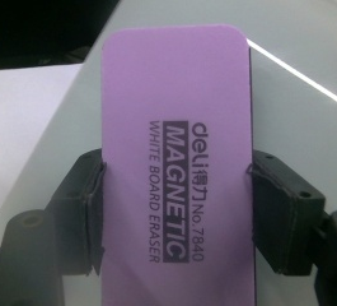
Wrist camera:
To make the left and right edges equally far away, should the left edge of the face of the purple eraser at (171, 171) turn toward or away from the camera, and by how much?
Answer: Turn it toward the camera by 1 degree.
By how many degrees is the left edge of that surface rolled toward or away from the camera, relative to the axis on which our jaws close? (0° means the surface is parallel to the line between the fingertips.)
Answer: Away by 6 degrees.
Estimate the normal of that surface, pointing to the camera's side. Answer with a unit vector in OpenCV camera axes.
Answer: x=-0.03, y=-0.02, z=-1.00
